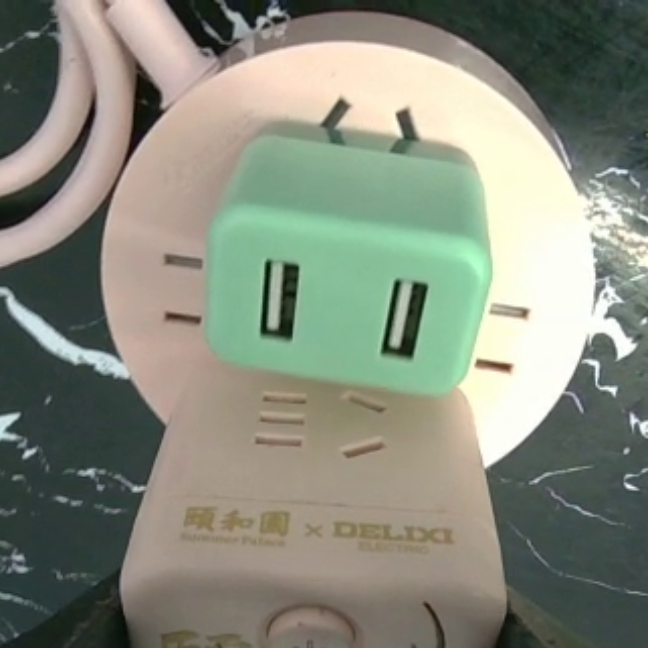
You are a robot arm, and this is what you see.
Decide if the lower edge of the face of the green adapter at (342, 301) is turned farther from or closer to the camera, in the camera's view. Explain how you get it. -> Normal (right, down, forward): [-0.08, 0.45, -0.89]
Result: farther from the camera
